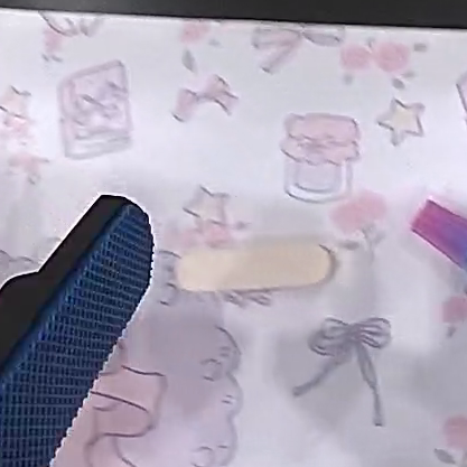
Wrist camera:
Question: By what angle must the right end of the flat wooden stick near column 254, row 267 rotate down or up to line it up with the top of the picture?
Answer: turn it down by 5 deg

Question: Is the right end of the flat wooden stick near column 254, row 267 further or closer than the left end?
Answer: closer

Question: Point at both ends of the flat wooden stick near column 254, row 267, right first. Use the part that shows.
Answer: column 334, row 259 and column 175, row 273

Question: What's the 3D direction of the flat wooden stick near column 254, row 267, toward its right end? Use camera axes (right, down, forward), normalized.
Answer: [0.97, -0.11, -0.22]

